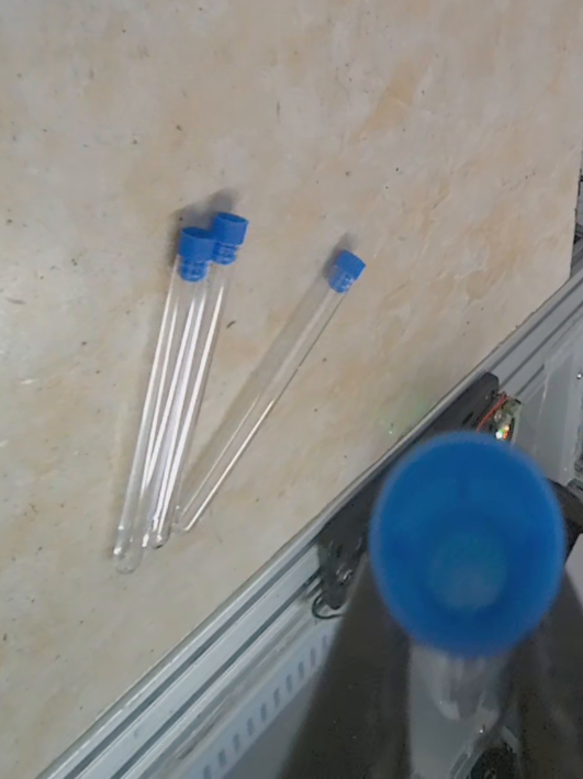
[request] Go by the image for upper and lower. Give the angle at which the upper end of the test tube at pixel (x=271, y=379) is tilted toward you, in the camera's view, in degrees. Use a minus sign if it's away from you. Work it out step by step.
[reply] Ends: upper (x=353, y=253); lower (x=177, y=523)
Axis, lower to upper (right, down, forward): [0.57, -0.82, 0.02]
Result: -1
